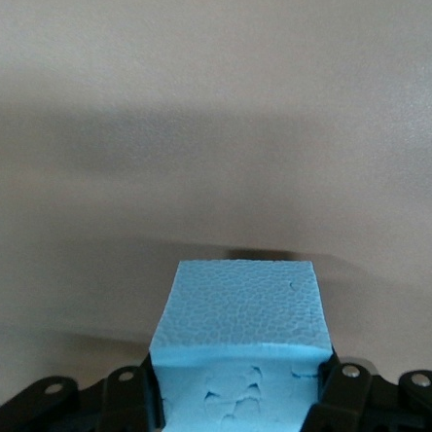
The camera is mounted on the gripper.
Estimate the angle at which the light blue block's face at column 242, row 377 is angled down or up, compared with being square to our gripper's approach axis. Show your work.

Normal (right, down, forward): (-0.09, 0.23, -0.97)
Fingers: (0.13, -0.16, 0.98)
Result: down by 4°

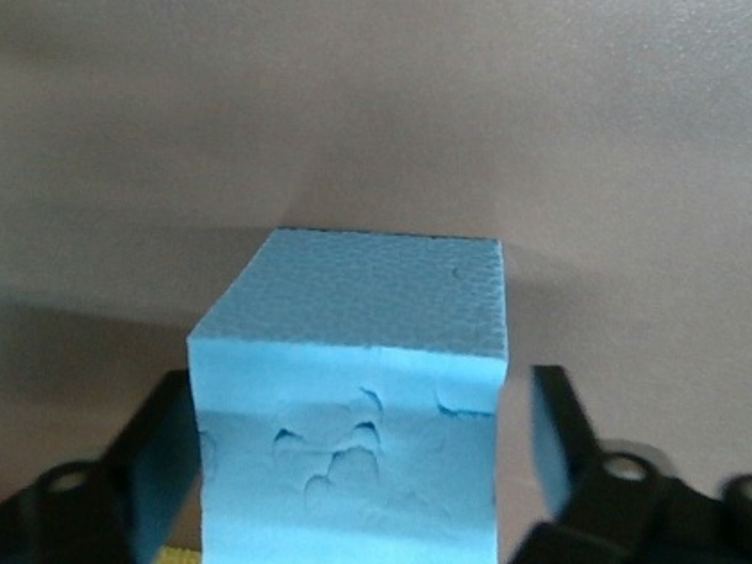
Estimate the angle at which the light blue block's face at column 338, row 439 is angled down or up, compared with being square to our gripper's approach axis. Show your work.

Normal (right, down, forward): (-0.14, 0.37, -0.92)
Fingers: (0.04, -0.31, 0.95)
Result: down by 3°

